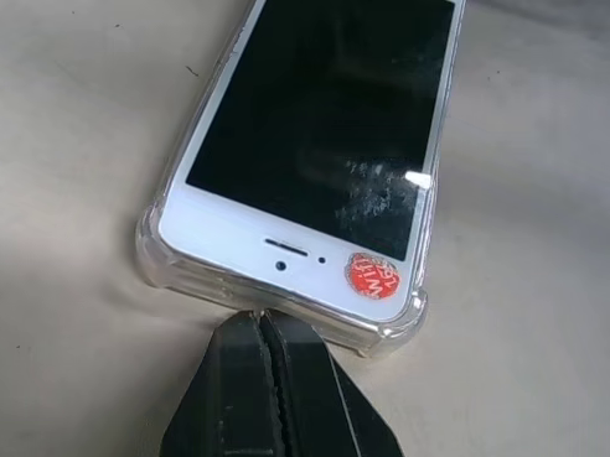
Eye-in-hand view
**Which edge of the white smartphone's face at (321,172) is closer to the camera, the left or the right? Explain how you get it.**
Normal (right, down, forward): [0.30, -0.51, -0.80]
Result: Left

